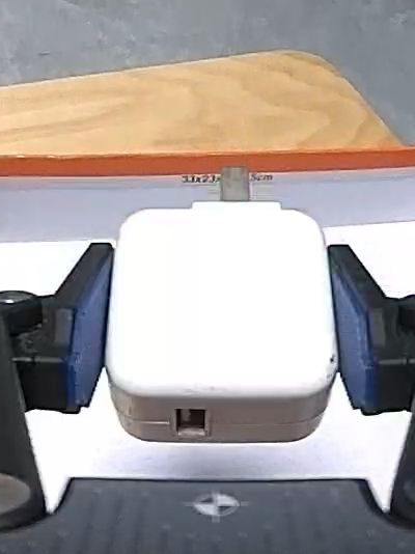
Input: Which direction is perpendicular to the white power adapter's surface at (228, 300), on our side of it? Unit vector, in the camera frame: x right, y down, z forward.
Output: (-0.02, -0.56, -0.83)
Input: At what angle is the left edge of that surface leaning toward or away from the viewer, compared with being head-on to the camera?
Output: 0 degrees
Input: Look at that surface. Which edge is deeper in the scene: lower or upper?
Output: upper
